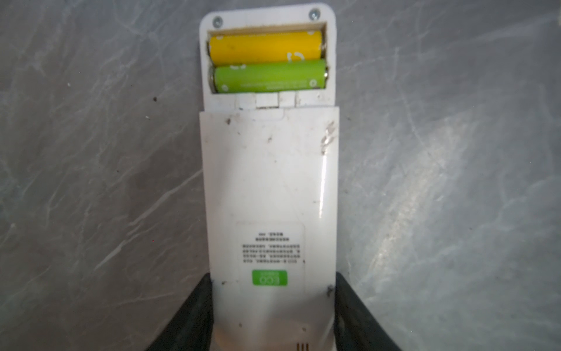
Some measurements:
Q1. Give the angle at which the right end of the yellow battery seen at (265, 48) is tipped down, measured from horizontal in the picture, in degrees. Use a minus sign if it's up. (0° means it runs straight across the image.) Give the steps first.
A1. Ends: right (322, 46); left (208, 50)
Result: -2

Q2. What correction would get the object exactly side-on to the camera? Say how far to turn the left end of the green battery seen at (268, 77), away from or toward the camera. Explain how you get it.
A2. Ends: left (210, 81); right (327, 73)
Axis, right to left (right, down, forward): x=-1.00, y=0.01, z=0.08
Result: Turn it 7° toward the camera.

